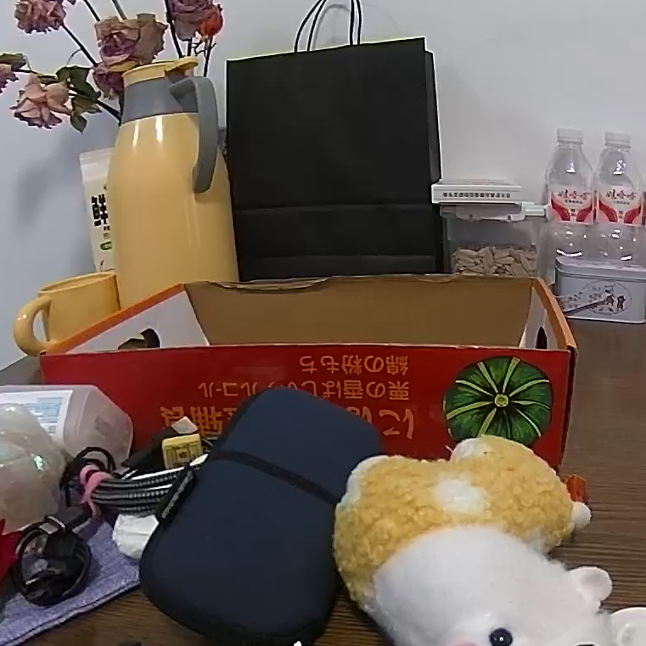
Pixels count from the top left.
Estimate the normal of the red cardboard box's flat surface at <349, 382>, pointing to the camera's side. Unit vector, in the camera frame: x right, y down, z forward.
(-0.21, 0.28, -0.94)
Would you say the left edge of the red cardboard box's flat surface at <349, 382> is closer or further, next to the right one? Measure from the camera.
Further.
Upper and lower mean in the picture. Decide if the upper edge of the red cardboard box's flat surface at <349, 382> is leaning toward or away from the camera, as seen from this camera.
Toward the camera.
